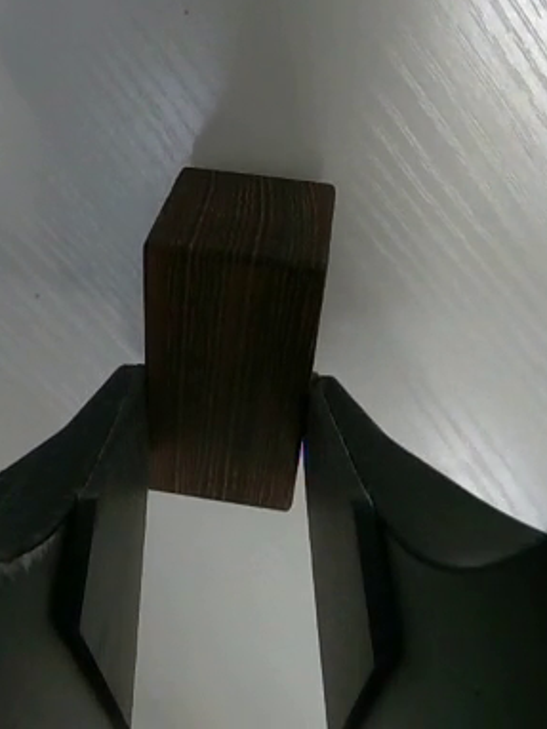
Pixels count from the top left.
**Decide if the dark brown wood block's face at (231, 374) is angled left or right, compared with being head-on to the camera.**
left

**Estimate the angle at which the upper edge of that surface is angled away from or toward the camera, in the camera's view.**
39 degrees toward

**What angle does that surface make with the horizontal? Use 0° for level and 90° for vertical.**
4 degrees

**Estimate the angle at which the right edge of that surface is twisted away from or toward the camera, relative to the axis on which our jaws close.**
12 degrees toward

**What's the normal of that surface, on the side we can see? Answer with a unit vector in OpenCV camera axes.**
x=-0.16, y=0.60, z=-0.78

